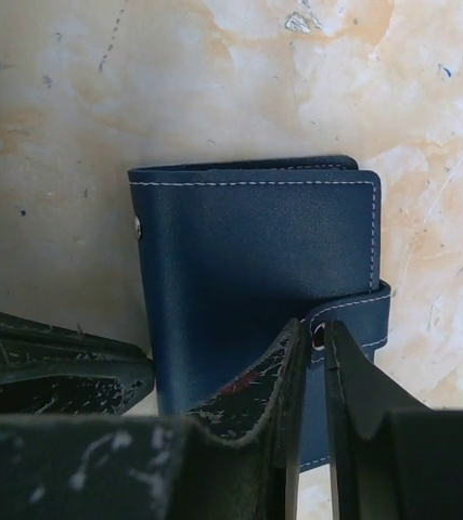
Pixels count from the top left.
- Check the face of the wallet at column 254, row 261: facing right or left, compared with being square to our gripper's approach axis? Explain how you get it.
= Normal (right, down, forward): (0.25, 0.22, -0.94)
Fingers: (0.13, -0.76, 0.64)
Result: right
